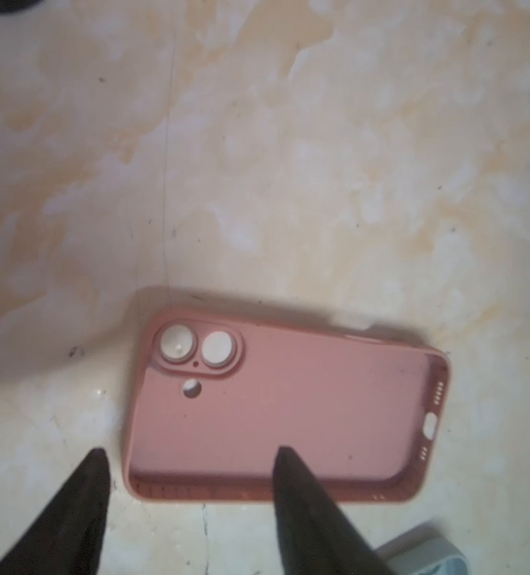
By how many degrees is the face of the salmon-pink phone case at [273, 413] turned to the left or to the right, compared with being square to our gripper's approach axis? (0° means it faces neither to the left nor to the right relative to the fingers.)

to the right by 13°

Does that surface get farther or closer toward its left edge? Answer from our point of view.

closer

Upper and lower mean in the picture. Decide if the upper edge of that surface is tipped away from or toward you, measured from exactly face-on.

toward me

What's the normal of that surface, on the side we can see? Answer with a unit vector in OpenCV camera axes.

[0.43, 0.12, -0.90]

